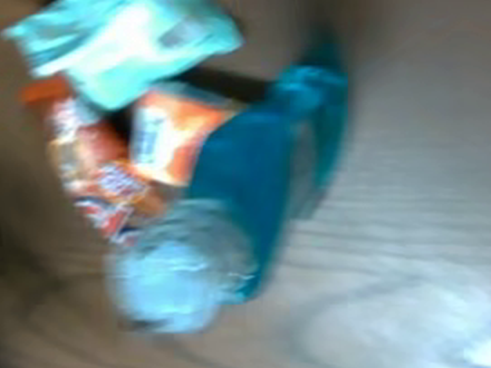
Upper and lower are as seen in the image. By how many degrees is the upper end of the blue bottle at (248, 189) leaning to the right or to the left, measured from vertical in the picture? To the right by 37 deg.
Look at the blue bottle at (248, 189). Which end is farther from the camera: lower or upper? The upper end.
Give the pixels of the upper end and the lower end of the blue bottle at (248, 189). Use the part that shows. (351, 53) and (141, 332)
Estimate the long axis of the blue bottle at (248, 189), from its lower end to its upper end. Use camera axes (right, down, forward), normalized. x=0.35, y=-0.45, z=0.82
